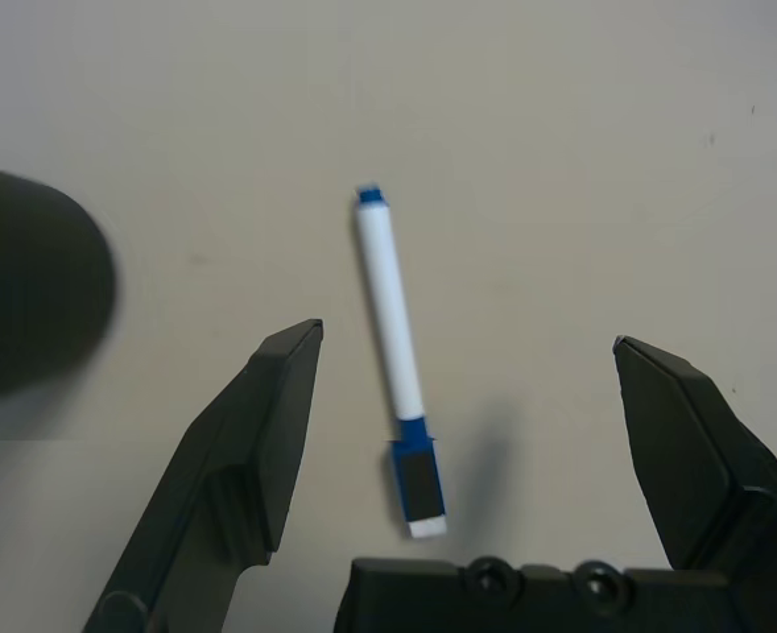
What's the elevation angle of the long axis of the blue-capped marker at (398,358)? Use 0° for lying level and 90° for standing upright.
1 deg
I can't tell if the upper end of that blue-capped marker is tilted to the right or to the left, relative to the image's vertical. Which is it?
To the left
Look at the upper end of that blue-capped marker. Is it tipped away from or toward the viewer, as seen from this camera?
Toward the viewer
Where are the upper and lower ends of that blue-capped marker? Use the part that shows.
(369,187) and (428,537)
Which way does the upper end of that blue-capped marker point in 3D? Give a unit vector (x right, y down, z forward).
(-0.17, -0.98, -0.12)
